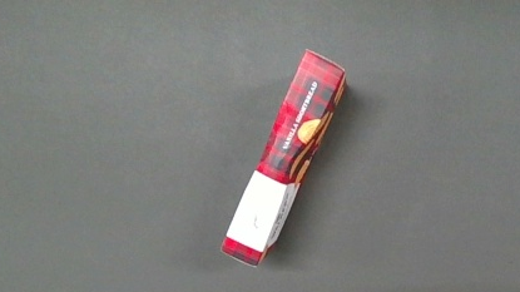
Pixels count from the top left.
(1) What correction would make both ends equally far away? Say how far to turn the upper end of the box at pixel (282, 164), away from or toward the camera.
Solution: turn it 9° away from the camera
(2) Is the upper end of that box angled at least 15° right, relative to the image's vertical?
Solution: yes
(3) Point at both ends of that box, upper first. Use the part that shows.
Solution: (328, 59) and (241, 260)
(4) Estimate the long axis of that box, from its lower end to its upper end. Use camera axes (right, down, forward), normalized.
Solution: [0.40, -0.90, -0.14]
